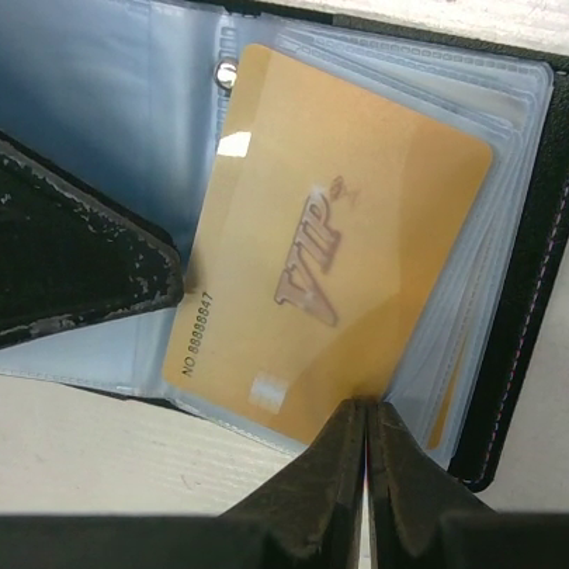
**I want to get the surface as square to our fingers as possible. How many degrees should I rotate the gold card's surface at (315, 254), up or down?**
Turn it down by 31 degrees.

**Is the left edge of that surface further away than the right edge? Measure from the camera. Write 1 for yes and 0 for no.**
1

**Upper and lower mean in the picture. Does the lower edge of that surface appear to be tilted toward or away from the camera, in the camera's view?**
Away from the camera.

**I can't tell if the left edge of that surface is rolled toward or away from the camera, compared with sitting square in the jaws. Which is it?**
Away from the camera.

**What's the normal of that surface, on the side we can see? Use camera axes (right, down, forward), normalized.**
[-0.30, 0.24, -0.92]

